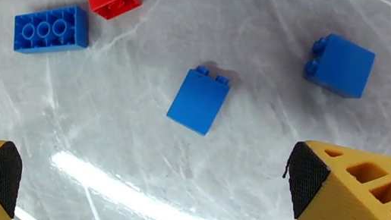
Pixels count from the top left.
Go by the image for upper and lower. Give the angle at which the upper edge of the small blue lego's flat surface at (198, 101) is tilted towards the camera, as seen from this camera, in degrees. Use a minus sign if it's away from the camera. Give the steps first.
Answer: Normal (right, down, forward): (-0.14, 0.04, -0.99)
Result: 1
